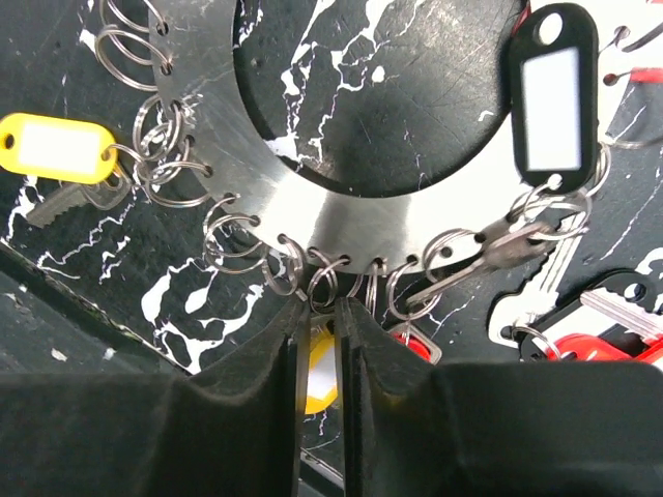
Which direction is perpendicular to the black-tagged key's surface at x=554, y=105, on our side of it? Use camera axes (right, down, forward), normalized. x=-0.67, y=0.33, z=-0.66
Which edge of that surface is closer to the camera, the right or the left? Right.
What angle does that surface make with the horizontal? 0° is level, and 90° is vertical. 33 deg.
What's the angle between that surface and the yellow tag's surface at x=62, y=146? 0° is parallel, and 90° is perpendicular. 40 deg.
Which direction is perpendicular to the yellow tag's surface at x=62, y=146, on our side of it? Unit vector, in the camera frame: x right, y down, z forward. x=-0.08, y=0.21, z=-0.97
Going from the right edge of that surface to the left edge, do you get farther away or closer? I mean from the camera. Farther away.
